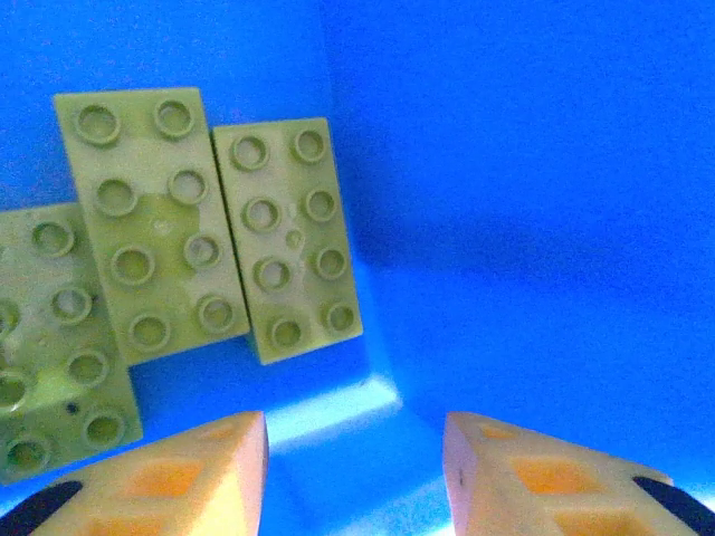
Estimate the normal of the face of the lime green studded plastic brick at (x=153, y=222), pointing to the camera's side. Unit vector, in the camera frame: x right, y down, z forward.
x=0.42, y=0.07, z=-0.90
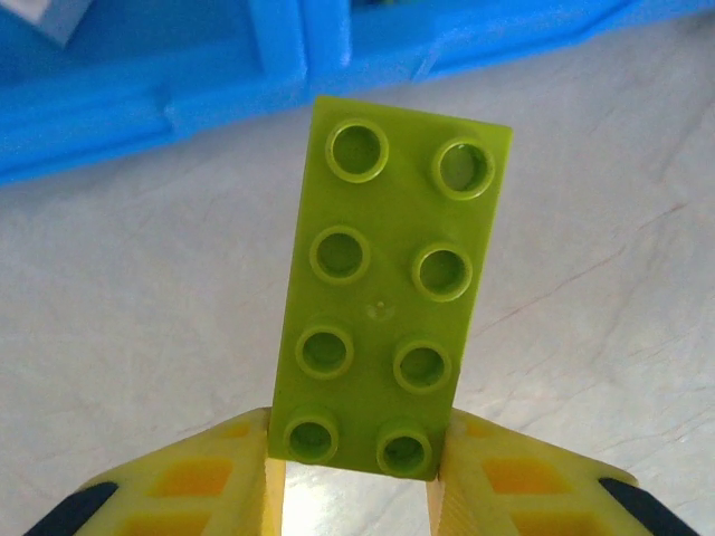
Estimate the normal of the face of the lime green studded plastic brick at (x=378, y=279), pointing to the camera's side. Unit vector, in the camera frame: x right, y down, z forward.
x=0.02, y=0.16, z=-0.99
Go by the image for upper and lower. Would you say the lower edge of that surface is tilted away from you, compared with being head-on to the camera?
yes
